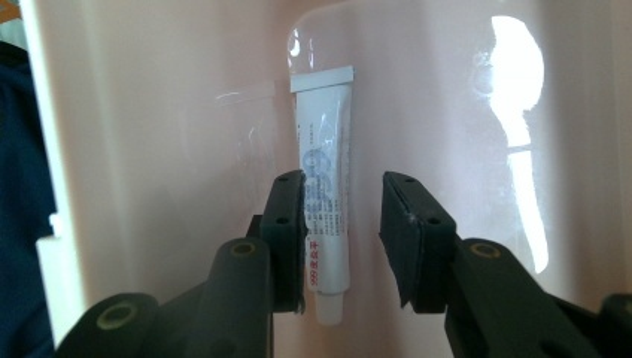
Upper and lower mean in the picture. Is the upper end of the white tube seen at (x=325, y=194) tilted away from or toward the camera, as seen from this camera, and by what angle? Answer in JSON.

{"direction": "toward", "degrees": 3}

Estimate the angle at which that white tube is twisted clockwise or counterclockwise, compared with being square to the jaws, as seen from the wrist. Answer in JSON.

{"direction": "counterclockwise", "degrees": 2}

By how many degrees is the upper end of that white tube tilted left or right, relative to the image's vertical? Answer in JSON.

{"direction": "left", "degrees": 1}

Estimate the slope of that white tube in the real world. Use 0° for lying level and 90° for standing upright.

6 deg

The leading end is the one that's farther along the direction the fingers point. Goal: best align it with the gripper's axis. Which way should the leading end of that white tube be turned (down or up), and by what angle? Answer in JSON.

{"turn": "down", "degrees": 72}

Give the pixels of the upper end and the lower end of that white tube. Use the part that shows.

(x=322, y=68) and (x=328, y=324)

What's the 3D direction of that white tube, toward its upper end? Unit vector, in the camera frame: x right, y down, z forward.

x=-0.02, y=-1.00, z=0.00

